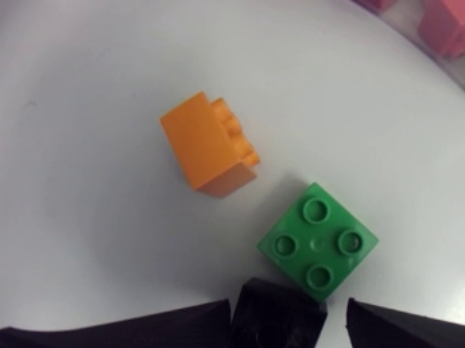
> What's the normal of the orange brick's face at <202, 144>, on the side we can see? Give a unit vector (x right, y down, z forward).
(-0.25, -0.15, -0.96)
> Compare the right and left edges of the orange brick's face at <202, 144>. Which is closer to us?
The right edge
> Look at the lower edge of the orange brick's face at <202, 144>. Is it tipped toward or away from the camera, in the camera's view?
Toward the camera
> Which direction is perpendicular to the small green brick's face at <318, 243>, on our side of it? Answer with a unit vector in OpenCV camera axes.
(-0.31, -0.18, -0.93)
